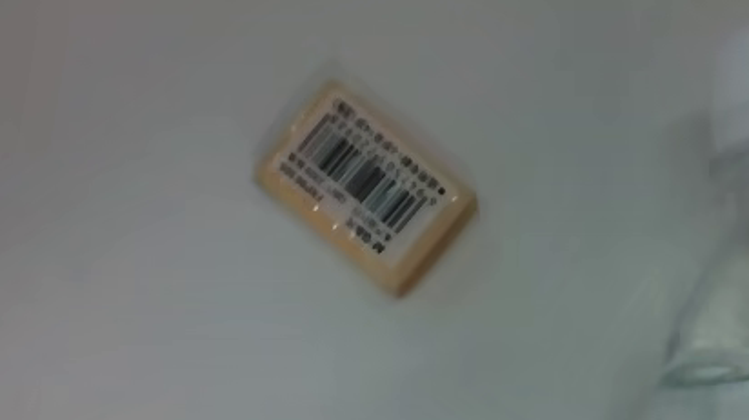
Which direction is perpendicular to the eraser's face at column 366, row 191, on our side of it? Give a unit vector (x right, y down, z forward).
(-0.15, -0.17, -0.97)
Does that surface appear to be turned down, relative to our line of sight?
no
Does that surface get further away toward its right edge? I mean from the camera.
no
